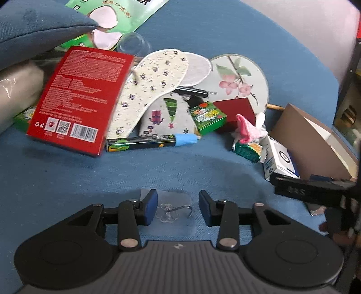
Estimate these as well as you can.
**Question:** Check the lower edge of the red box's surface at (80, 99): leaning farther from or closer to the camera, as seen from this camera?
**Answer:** closer

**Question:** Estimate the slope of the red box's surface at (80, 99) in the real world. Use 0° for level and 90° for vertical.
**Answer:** 38 deg

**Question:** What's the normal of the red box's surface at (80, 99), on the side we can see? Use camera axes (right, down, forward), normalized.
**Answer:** [0.35, -0.20, -0.92]

